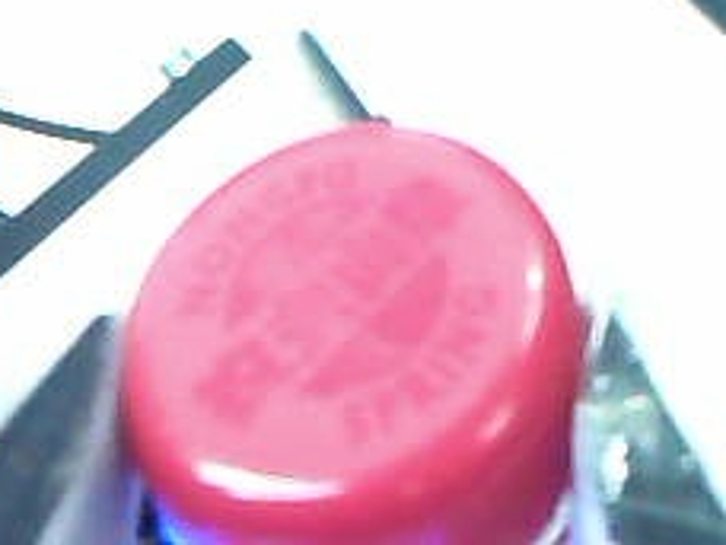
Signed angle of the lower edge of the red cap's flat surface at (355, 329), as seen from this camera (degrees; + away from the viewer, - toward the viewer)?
-36
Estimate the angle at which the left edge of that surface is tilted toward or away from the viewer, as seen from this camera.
7° away
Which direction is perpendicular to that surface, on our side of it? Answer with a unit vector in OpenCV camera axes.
[-0.09, -0.61, -0.79]
